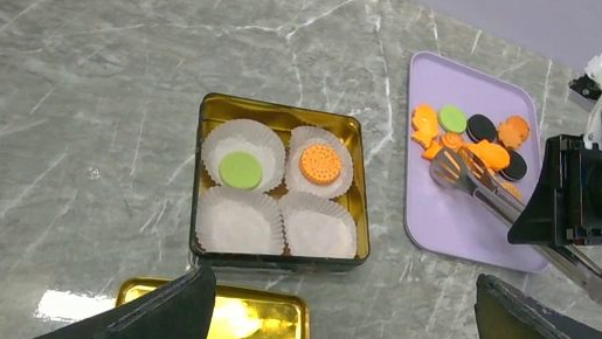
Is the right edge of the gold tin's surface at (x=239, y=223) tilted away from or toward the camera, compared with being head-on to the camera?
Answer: away from the camera
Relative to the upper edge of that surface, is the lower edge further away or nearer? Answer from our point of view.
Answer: nearer
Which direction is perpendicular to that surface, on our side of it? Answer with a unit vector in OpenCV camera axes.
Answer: x=0.27, y=-0.35, z=-0.90
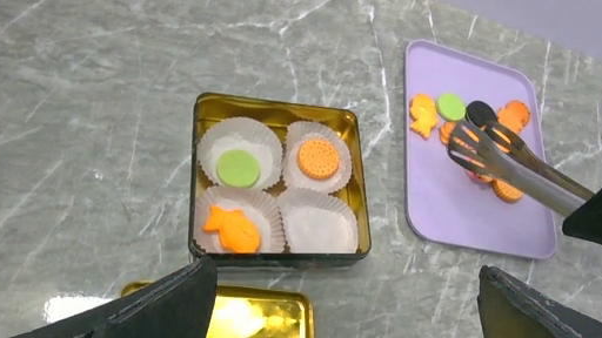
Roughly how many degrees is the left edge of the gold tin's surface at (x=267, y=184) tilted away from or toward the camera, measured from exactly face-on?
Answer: toward the camera by 12°
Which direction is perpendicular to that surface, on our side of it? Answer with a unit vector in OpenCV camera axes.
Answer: x=0.25, y=-0.45, z=-0.86
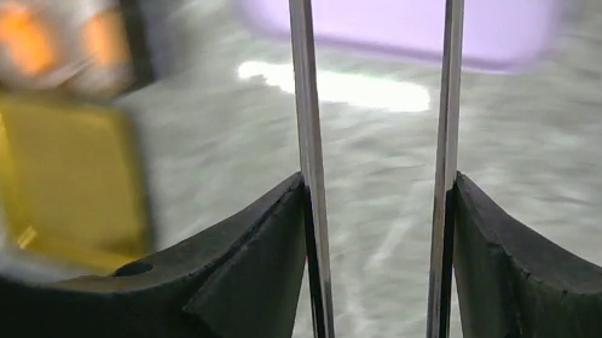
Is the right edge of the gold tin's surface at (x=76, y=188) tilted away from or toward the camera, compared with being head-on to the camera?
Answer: toward the camera
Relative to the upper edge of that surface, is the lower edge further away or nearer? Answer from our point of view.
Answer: further away
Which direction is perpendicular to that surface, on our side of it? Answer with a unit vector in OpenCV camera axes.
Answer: x=-0.42, y=0.41, z=-0.81
